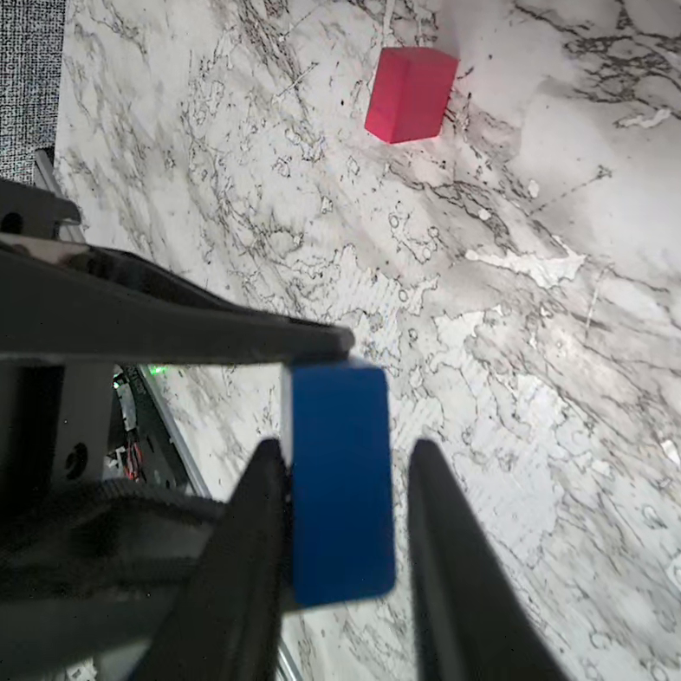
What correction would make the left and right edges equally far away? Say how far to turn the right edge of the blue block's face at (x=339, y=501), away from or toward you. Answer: Turn it 3 degrees toward me.
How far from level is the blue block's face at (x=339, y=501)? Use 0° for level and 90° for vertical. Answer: 55 degrees.
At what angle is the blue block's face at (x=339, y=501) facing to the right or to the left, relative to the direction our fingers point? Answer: 4 degrees right.
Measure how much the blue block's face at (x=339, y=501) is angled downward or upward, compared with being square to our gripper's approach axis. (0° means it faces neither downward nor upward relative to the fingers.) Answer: 42 degrees up.
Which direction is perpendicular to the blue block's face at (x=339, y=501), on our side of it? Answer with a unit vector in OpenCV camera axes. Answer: x=0.05, y=0.05, z=-1.00
